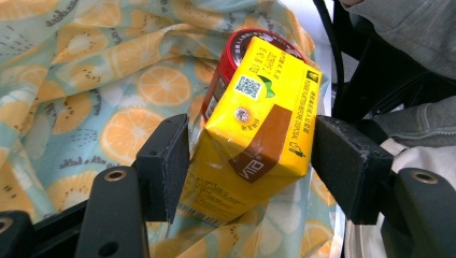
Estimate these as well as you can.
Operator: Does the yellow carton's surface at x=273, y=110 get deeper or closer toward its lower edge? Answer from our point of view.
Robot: closer
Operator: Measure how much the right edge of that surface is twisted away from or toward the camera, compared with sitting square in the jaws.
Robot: away from the camera by 20 degrees
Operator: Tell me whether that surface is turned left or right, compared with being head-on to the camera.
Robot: right
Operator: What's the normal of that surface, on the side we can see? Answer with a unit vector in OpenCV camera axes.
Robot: [0.34, -0.48, -0.81]
